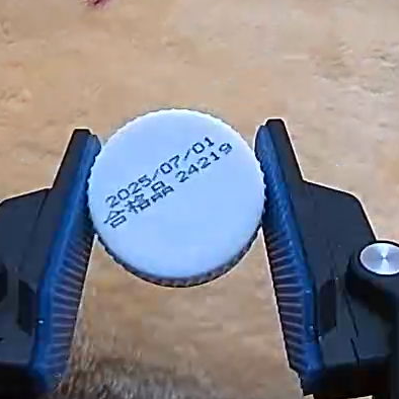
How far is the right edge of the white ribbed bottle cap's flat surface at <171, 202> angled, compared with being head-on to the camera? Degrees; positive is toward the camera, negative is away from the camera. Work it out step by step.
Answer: Normal (right, down, forward): [-0.03, -0.17, -0.98]
Result: 4
